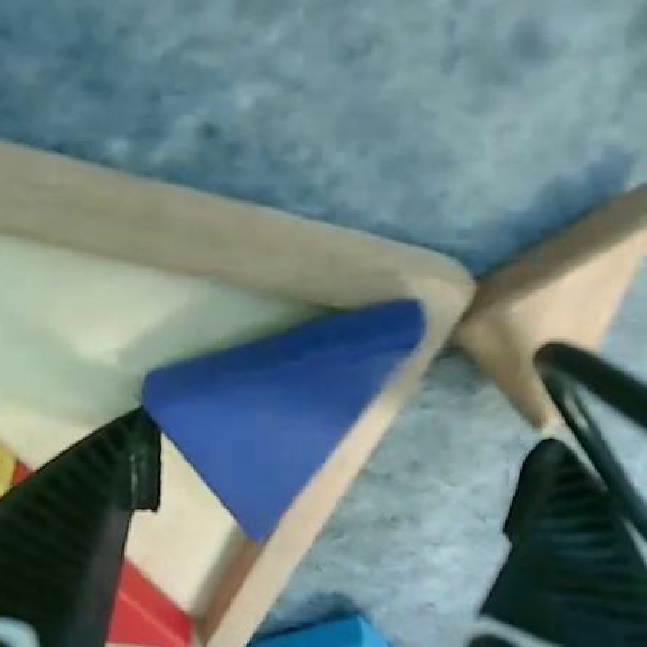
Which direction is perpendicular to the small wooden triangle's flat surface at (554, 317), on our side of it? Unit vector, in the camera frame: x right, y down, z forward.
(0.19, 0.60, -0.78)
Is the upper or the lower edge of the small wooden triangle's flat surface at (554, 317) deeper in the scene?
lower
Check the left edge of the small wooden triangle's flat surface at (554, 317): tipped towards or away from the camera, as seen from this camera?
towards
